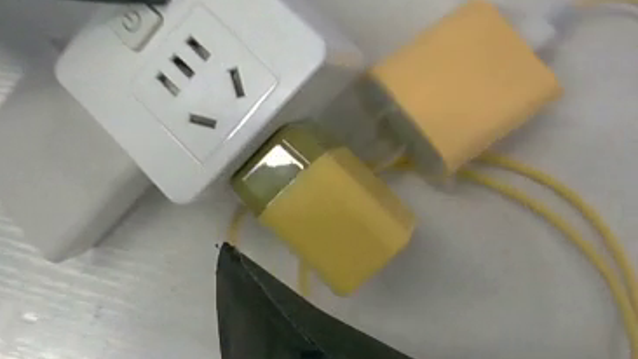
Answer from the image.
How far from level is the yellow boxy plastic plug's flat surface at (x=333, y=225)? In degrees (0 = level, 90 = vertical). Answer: 16 degrees.
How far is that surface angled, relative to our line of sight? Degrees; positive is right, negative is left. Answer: -3
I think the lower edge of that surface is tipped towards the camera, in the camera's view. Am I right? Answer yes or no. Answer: No.
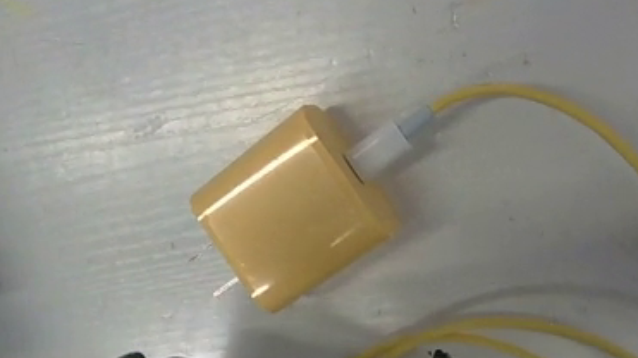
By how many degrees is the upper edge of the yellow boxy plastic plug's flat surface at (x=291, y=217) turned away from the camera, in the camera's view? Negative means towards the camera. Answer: -9
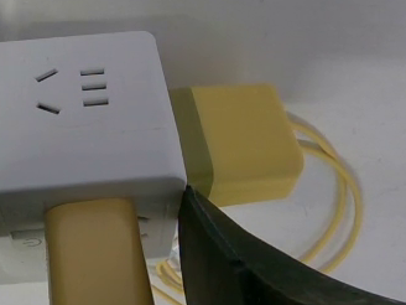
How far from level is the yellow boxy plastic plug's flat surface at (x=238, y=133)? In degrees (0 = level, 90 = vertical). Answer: 67 degrees.
